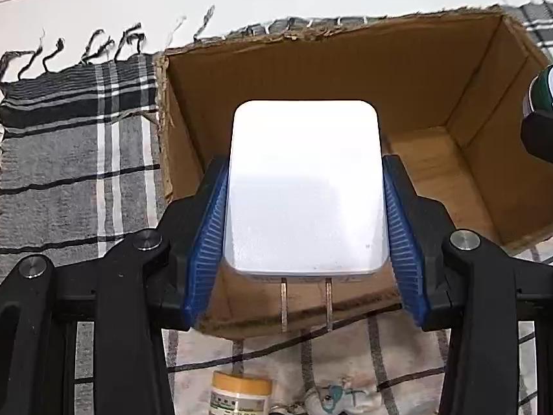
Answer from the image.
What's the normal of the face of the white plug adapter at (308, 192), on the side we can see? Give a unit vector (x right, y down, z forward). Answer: (-0.06, -0.29, -0.96)
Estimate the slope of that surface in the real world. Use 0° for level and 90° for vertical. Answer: 4 degrees
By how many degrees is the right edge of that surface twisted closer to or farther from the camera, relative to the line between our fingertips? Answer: 0 degrees
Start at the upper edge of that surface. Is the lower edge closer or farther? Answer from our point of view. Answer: closer
